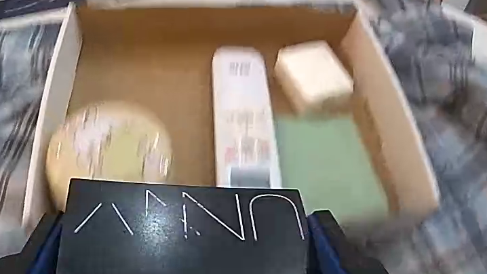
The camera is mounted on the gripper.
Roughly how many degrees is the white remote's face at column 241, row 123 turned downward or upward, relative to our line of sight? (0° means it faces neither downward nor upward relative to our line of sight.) 39 degrees up.
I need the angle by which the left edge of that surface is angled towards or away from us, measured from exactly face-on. 12 degrees towards.
